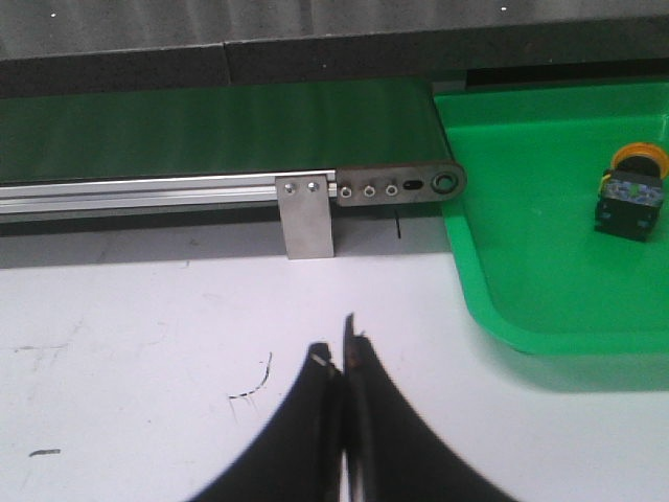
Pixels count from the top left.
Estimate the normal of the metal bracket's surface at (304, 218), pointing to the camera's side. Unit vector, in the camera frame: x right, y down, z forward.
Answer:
[0.00, 0.63, -0.78]
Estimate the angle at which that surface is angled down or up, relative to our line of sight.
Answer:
Down by 35 degrees.
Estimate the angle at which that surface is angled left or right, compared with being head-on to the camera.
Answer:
Left by 4 degrees.
